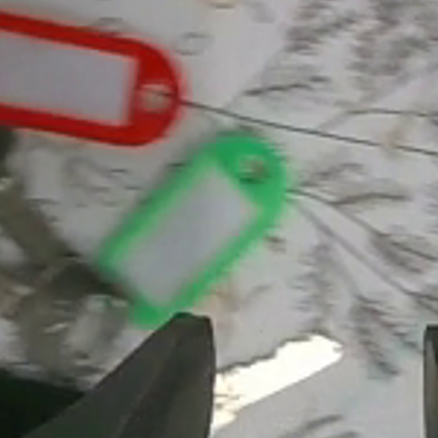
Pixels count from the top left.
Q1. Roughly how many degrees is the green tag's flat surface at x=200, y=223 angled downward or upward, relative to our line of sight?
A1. Downward by 12°

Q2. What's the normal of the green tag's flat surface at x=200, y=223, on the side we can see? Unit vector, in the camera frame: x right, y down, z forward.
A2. (0.10, 0.21, -0.97)

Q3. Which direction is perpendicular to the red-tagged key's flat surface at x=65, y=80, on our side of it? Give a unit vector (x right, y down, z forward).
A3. (0.16, 0.12, -0.98)

